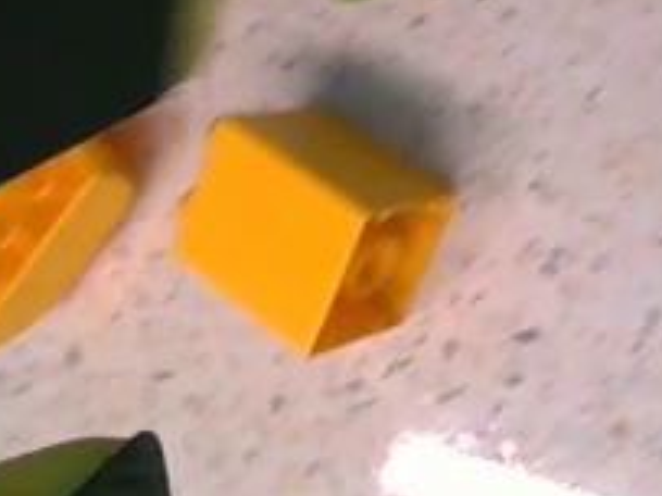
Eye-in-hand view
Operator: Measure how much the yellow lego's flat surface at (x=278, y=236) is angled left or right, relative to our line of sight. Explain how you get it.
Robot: Normal (right, down, forward): (-0.60, 0.14, -0.79)
Result: 39 deg left.
